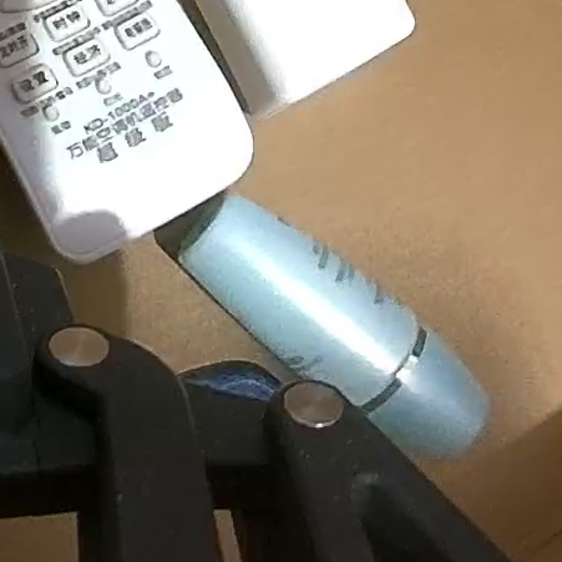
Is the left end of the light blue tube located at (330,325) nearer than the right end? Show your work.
Ends: left (179,207); right (476,439)
Axis, right to left (right, down, forward): x=-0.77, y=-0.59, z=-0.24
Result: Yes.

